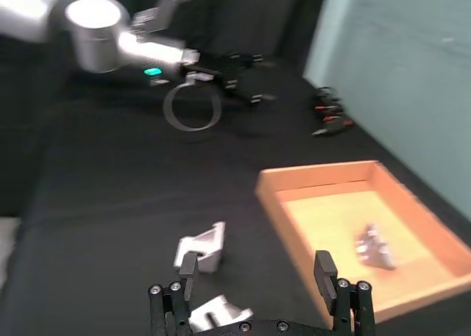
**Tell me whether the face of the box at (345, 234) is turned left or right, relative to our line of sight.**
Right

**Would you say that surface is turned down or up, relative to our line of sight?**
Up

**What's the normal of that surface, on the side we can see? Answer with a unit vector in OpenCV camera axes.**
(0.19, -0.76, -0.62)

